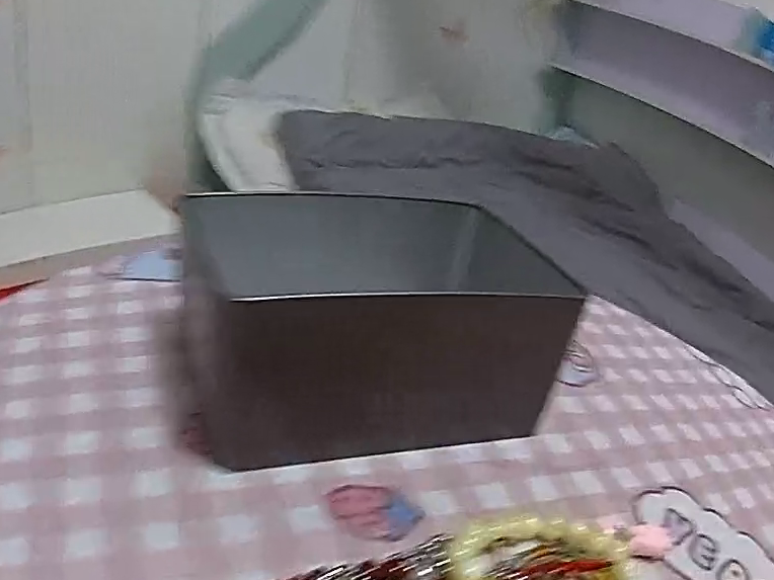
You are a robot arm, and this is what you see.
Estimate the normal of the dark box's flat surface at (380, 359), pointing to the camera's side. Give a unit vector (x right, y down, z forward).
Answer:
x=0.40, y=0.47, z=-0.78
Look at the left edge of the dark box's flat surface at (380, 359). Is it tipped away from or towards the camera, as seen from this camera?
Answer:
Towards the camera.
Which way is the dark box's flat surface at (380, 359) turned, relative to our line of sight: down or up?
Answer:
Down.
